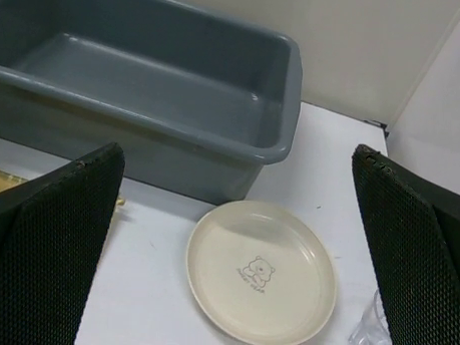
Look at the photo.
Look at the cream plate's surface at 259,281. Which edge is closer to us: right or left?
The left edge
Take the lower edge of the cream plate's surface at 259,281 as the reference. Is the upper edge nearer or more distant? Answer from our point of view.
More distant
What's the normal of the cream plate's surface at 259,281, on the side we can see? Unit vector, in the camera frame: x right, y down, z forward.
(0.24, -0.65, -0.73)
